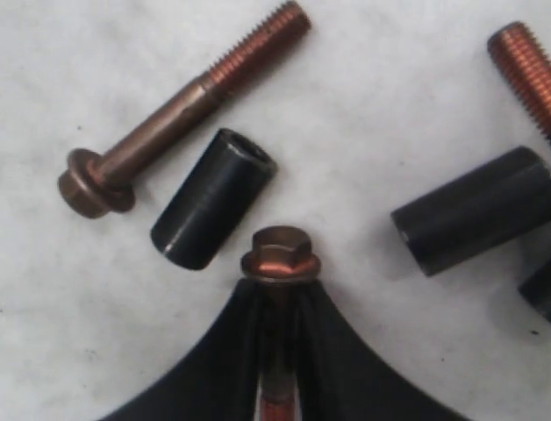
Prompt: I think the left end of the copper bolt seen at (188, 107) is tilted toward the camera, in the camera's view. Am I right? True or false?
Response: false

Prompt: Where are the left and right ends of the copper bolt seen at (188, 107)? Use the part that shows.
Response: (70, 206) and (303, 11)

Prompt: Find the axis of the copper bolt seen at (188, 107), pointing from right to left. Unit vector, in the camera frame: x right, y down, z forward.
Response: [-0.78, 0.59, 0.20]

